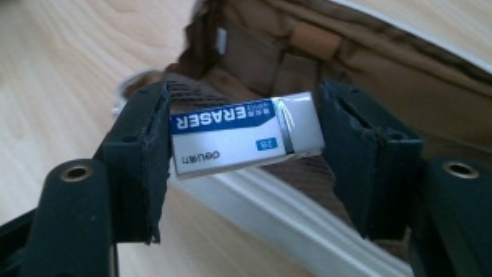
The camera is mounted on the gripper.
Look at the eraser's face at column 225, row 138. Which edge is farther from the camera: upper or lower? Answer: upper
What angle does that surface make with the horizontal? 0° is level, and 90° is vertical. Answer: 14 degrees
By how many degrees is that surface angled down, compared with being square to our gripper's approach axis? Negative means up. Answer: -35
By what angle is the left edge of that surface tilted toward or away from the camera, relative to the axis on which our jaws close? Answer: away by 4 degrees
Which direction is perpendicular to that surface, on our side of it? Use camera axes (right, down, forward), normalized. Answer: x=0.03, y=-0.14, z=-0.99
